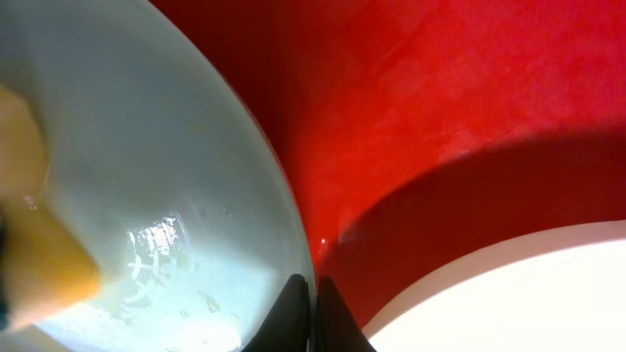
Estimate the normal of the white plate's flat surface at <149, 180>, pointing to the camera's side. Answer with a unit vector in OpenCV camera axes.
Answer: (-0.11, 0.34, -0.94)
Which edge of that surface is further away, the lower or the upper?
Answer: Lower.
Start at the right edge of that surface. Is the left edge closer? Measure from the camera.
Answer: No.
